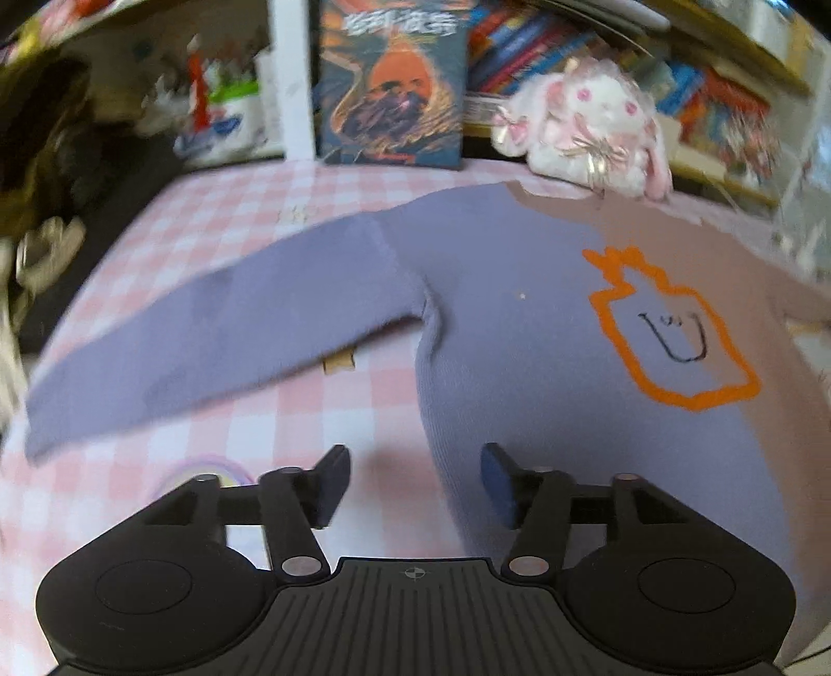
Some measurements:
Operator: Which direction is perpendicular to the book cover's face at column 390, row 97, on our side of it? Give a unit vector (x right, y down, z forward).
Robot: [-0.08, 0.56, -0.83]
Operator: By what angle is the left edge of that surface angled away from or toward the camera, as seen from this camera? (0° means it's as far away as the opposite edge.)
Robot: 8° away
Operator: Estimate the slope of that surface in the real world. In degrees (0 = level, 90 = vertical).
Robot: 78°
